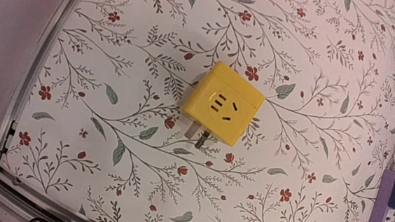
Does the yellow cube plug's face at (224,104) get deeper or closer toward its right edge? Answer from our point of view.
Deeper
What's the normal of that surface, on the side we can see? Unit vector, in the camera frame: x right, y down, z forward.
x=0.16, y=-0.03, z=-0.99
